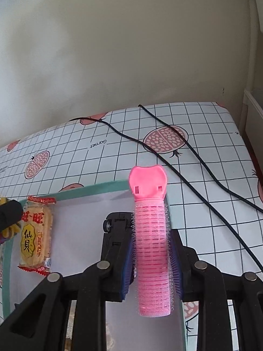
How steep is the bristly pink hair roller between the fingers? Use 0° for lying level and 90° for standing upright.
18°
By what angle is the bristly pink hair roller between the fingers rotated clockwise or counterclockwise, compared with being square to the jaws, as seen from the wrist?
CCW by 3°
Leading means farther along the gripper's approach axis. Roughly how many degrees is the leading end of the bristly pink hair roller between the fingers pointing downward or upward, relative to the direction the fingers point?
Up by 62°
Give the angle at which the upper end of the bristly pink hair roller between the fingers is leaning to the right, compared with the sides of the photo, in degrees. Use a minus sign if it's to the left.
-2
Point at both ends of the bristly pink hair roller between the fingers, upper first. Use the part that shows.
(149, 165) and (155, 316)
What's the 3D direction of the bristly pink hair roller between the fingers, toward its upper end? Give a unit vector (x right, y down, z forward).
[-0.01, -0.95, 0.31]
